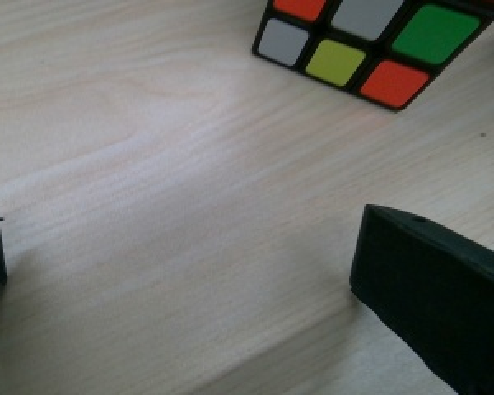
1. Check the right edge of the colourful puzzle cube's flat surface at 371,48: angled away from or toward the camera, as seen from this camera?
Toward.
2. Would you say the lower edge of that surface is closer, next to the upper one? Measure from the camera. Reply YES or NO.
NO
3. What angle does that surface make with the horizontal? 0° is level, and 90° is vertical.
88°.
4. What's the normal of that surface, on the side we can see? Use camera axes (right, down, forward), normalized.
[-0.37, 0.77, -0.52]
